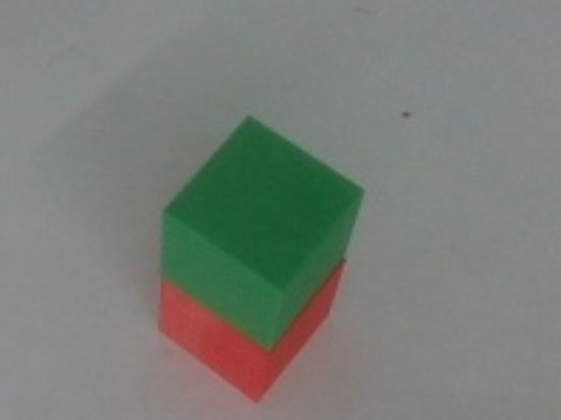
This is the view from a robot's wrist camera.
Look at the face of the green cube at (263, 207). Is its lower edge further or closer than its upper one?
Closer
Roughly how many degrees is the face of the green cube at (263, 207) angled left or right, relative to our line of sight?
3° right
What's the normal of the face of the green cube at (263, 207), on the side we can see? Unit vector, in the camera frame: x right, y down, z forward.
(0.05, -0.43, -0.90)
